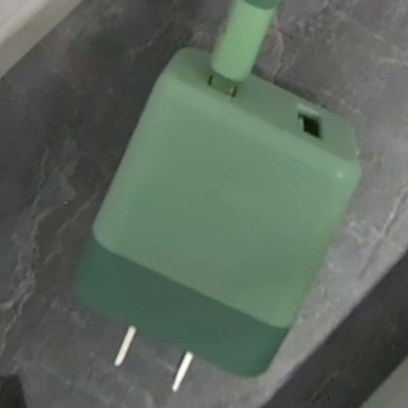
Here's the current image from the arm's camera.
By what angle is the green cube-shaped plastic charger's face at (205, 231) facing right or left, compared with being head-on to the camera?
5° left
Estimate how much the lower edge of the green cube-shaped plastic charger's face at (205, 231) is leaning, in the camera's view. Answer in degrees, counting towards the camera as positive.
-24
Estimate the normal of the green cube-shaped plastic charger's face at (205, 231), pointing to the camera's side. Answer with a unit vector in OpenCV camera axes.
(-0.09, 0.37, -0.92)
